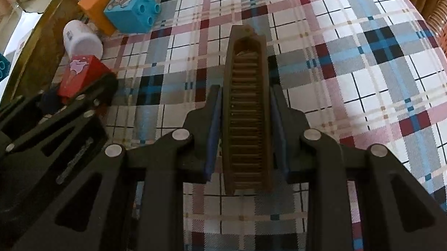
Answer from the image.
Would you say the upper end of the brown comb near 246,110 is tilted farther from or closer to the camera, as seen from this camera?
farther from the camera
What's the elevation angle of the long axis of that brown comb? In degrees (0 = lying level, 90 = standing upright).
3°
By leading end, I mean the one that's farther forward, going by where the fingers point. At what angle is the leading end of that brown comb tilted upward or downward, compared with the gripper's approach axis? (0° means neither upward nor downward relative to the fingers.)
upward by 39°
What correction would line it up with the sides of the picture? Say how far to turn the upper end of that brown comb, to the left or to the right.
turn it to the right by 1°
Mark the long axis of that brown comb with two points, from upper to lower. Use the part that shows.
244,25 and 248,193
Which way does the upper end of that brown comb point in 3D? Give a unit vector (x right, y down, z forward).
[0.02, -0.97, 0.22]
